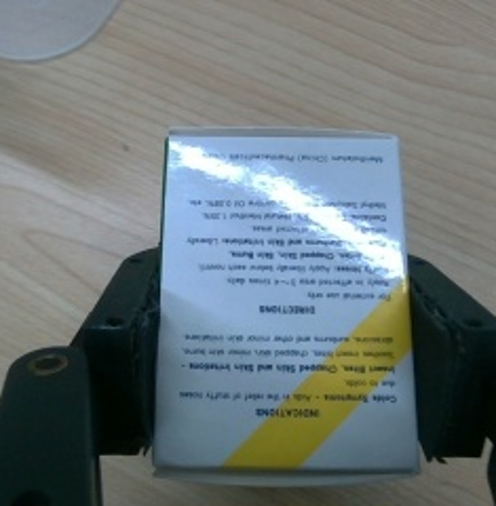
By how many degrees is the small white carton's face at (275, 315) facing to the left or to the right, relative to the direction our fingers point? 2° to the left
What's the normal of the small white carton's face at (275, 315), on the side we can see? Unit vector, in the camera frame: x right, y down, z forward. [0.01, -0.24, -0.97]
